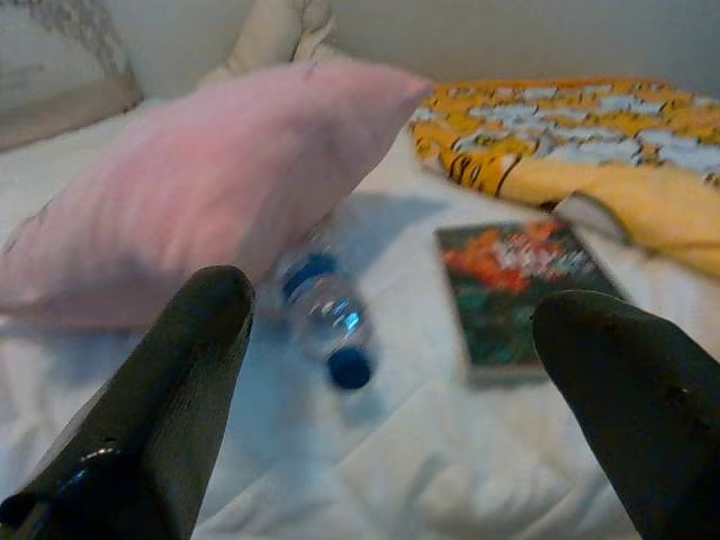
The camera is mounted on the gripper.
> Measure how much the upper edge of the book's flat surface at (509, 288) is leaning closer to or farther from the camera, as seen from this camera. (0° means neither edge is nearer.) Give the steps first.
Normal (right, down, forward): x=-0.08, y=-0.83, z=-0.55
Result: 54 deg farther from the camera
